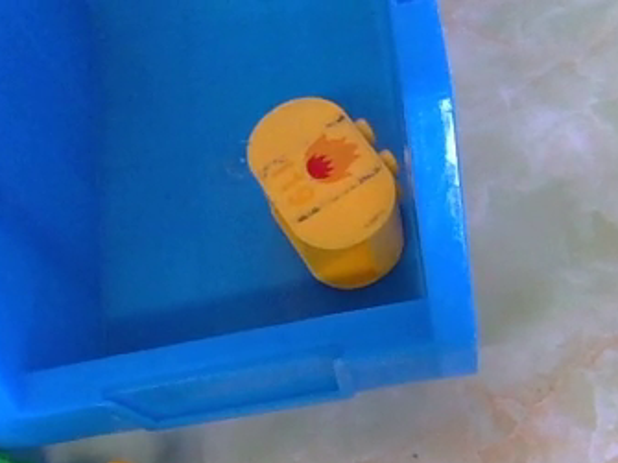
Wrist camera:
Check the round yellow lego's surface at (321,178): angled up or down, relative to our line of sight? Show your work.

Normal (right, down, forward): x=-0.21, y=-0.48, z=-0.85
Result: Up.

